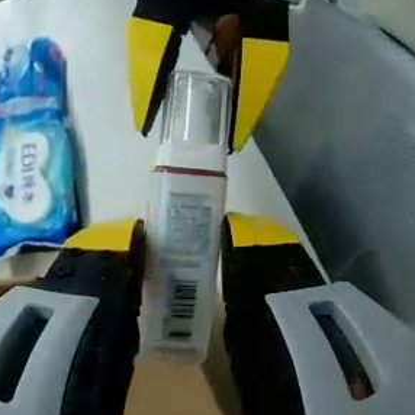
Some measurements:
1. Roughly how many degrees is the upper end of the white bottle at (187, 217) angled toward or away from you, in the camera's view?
Away from me by 1°
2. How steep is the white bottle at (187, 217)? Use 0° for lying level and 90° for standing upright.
18°
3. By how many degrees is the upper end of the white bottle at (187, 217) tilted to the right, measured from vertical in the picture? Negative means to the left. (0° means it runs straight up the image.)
5
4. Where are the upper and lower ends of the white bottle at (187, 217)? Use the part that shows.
(198, 72) and (173, 359)
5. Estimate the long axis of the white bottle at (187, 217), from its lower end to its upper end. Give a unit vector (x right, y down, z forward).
x=0.06, y=-1.00, z=0.05
